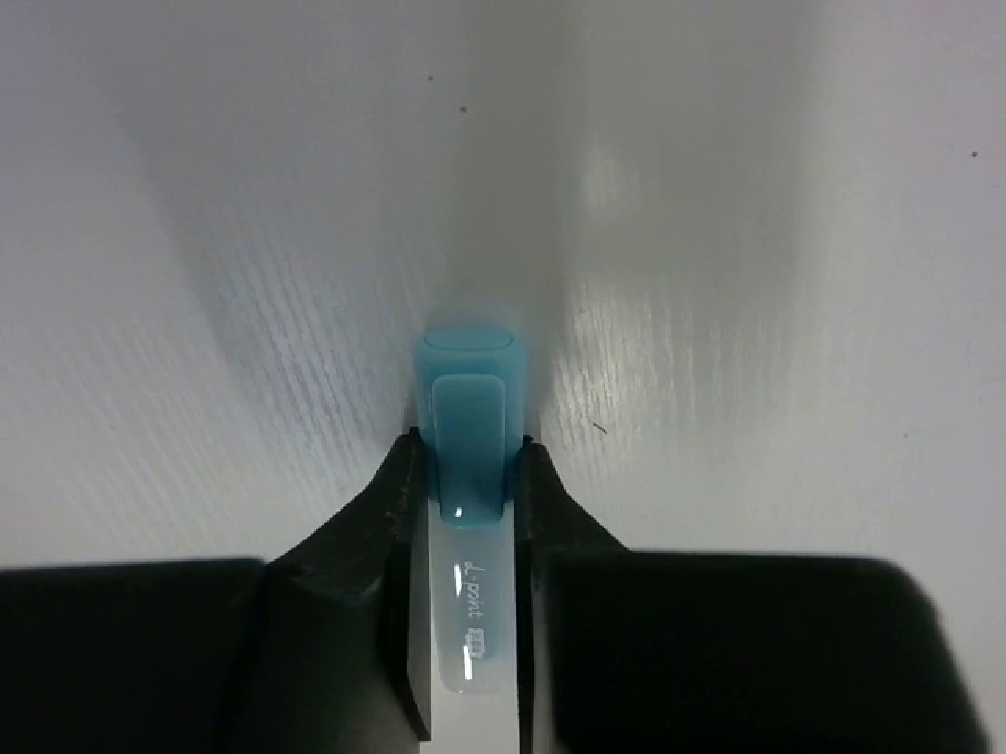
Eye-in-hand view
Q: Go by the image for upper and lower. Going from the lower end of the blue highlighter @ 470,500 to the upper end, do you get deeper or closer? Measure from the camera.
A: Closer.
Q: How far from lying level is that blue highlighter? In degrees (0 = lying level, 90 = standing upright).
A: 1°.
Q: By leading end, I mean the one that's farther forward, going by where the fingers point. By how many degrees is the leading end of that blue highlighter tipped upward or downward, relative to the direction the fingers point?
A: 72° upward.
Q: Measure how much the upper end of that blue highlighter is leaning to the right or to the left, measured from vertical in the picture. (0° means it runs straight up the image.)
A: 1° to the left.
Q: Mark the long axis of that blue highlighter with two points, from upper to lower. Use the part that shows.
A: 468,327 and 472,692
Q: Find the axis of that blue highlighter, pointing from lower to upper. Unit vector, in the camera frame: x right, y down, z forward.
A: (0.02, -0.85, -0.52)
